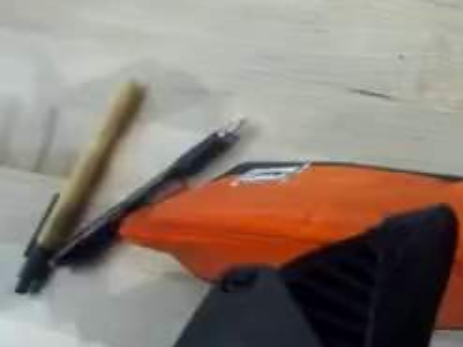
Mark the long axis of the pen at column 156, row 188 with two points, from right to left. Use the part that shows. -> column 245, row 119 and column 54, row 266
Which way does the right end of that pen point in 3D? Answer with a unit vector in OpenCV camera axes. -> [0.69, -0.60, -0.40]
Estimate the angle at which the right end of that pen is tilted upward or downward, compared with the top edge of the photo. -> up by 38 deg
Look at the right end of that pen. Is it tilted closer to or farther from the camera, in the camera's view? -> closer
